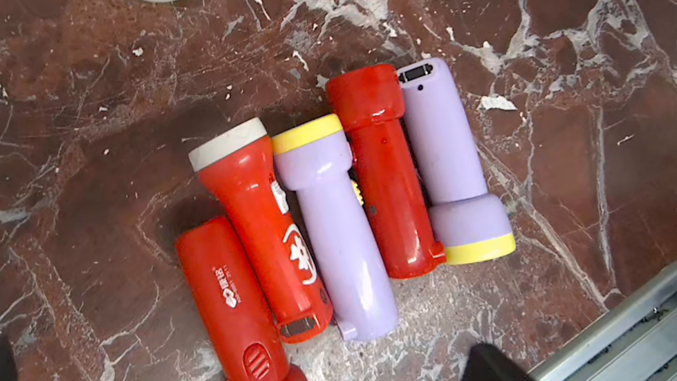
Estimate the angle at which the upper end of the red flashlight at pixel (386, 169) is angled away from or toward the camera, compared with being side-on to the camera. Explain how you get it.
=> Ends: upper (361, 69); lower (414, 277)
Axis, lower to upper (right, down, forward): x=-0.23, y=-0.97, z=-0.10
Result: 5 deg toward
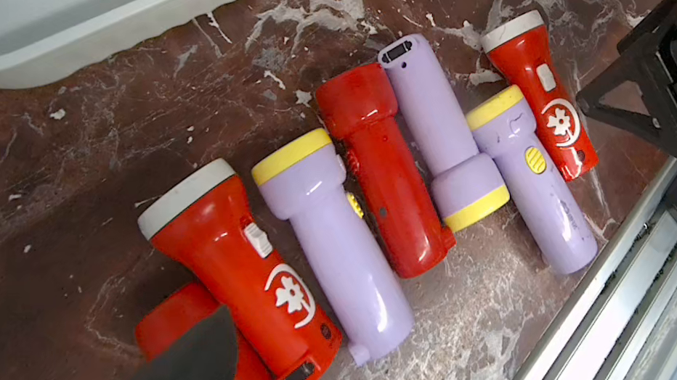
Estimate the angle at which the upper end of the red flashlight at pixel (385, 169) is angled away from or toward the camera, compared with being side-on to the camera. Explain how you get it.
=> Ends: upper (343, 74); lower (430, 268)
Axis, lower to upper (right, down, forward): x=-0.44, y=-0.90, z=-0.05
Result: 4 deg toward
